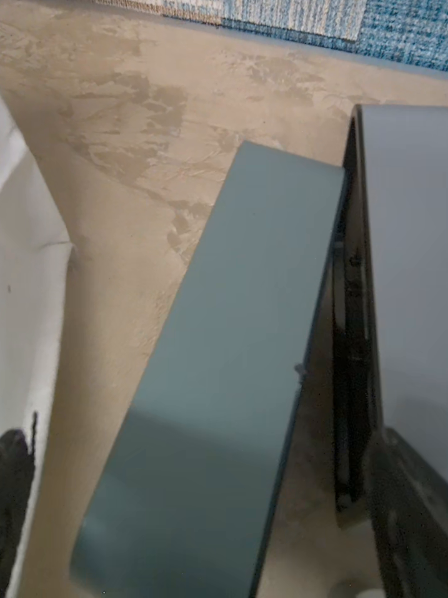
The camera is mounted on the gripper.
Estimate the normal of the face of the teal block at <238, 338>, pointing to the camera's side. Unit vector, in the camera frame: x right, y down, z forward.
x=0.03, y=-0.43, z=-0.90
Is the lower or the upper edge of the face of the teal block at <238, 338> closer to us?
lower
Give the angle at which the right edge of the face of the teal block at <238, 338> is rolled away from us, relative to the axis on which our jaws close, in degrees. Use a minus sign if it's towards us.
-1
